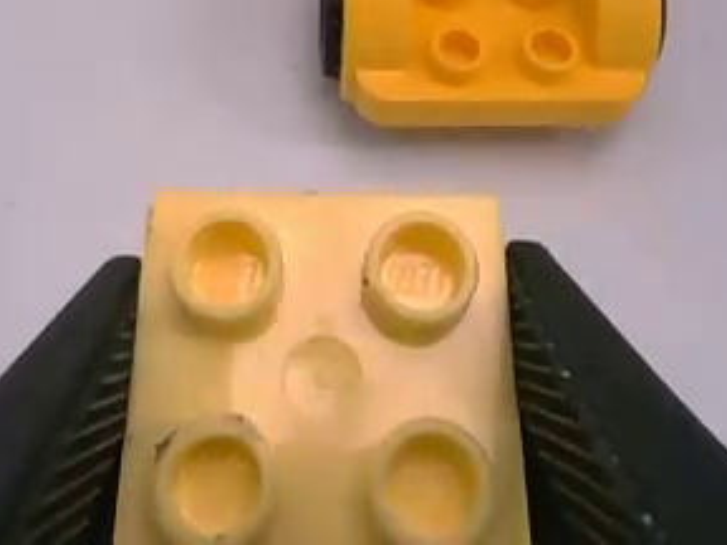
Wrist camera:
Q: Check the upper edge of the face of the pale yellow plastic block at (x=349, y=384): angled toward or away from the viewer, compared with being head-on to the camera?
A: away
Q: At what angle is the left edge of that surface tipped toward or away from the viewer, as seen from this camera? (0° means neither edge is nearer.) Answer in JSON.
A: {"direction": "toward", "degrees": 2}
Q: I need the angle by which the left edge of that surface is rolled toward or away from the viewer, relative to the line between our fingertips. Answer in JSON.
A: {"direction": "toward", "degrees": 1}
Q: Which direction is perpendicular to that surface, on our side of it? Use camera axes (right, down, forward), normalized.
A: (0.05, -0.25, -0.97)
